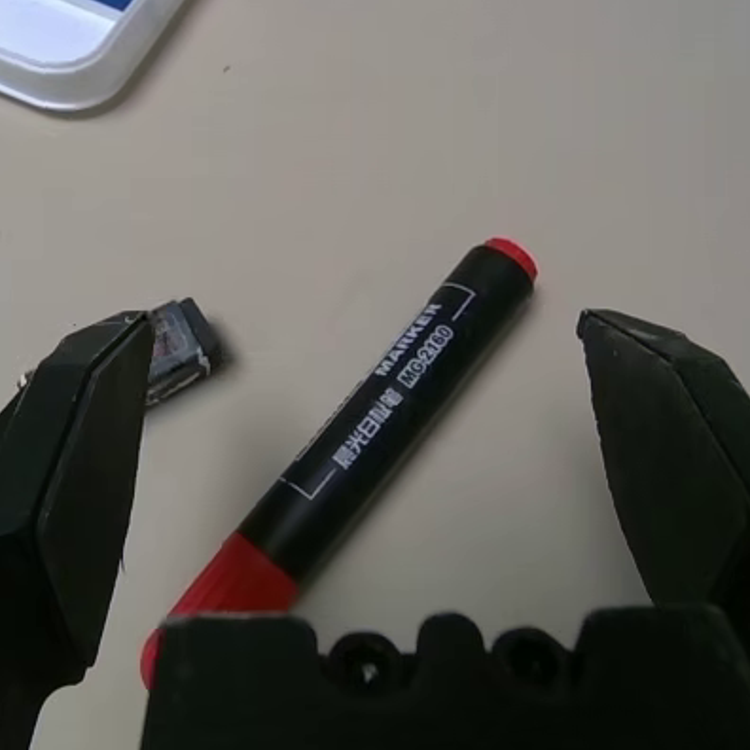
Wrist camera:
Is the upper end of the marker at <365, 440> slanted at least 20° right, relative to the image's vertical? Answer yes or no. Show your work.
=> Ends: upper <519, 246>; lower <201, 644>
Result: yes
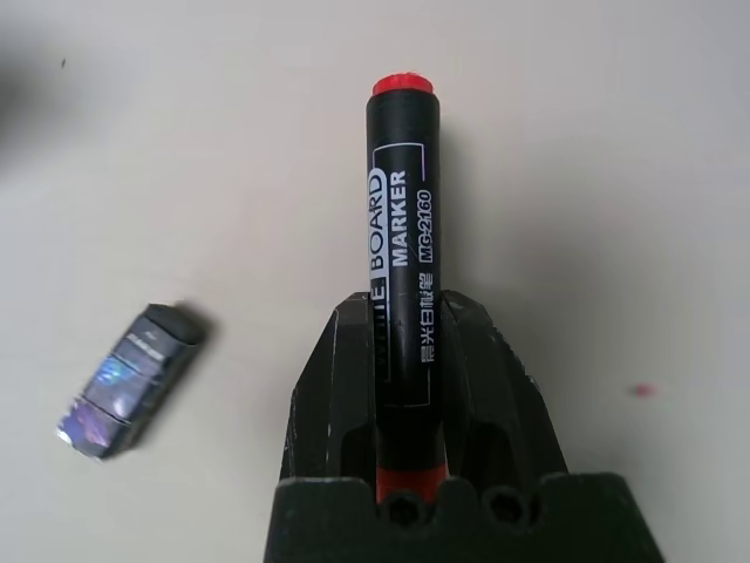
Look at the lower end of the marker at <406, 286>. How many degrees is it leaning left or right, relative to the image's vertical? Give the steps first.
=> Ends: lower <411, 501>; upper <400, 73>
Result: right by 2°
